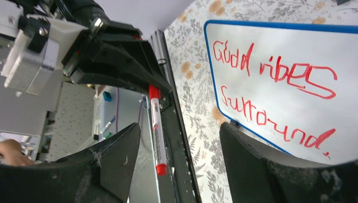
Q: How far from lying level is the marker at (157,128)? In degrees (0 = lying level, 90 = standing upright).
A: 9°.
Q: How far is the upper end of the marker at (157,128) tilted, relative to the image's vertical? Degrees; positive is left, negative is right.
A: 6
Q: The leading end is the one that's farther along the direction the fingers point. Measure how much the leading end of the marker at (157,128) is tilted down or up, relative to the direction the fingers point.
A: Down by 6°.
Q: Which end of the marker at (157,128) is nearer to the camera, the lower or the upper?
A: The lower end.
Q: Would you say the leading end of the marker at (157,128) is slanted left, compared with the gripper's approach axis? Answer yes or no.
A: Yes.
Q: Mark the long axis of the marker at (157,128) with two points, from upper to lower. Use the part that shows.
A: (152,84) and (162,175)
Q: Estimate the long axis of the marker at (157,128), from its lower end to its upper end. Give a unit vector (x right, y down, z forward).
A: x=-0.17, y=-0.67, z=0.72
